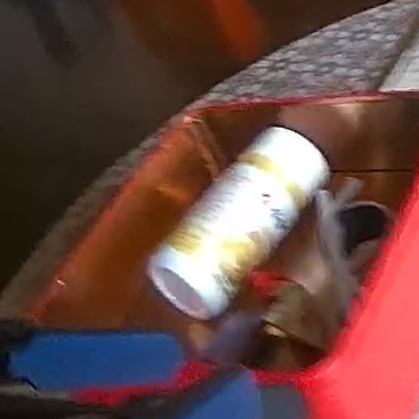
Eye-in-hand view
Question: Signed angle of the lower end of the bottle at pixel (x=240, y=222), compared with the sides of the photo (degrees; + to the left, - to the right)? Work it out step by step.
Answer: Ends: lower (x=173, y=306); upper (x=308, y=140)
Result: 39

